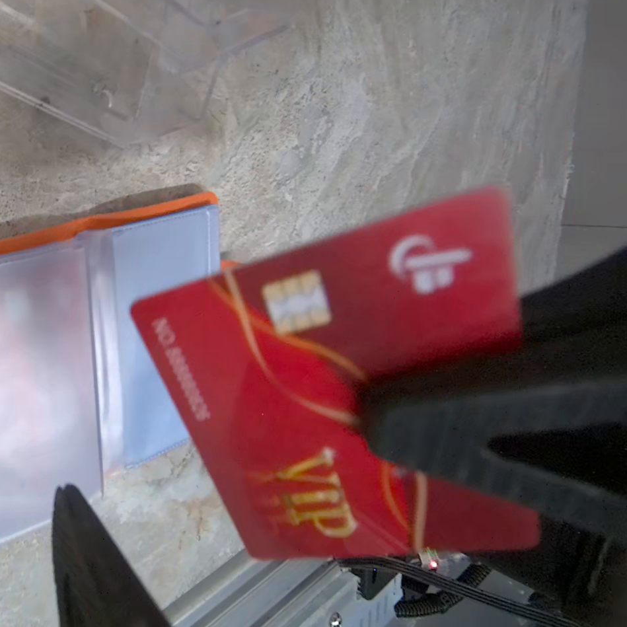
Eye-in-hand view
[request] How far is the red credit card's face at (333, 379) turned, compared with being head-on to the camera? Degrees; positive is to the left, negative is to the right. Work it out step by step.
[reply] Normal (right, down, forward): [0.22, 0.48, -0.85]
Result: -16
